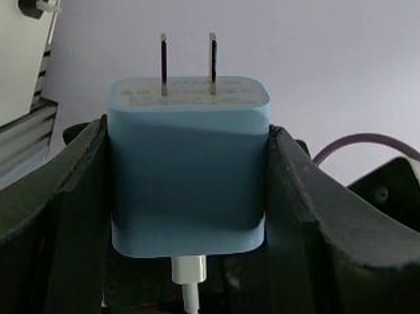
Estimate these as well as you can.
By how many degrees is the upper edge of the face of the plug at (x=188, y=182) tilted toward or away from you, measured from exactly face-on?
Toward me by 31°
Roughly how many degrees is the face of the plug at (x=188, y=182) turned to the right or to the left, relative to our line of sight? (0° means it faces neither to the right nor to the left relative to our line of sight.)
To the right by 4°
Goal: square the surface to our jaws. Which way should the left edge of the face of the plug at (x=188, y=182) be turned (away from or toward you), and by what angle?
Turn it away from me by 6°
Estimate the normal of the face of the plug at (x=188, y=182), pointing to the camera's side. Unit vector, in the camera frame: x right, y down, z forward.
(0.09, 0.48, -0.87)
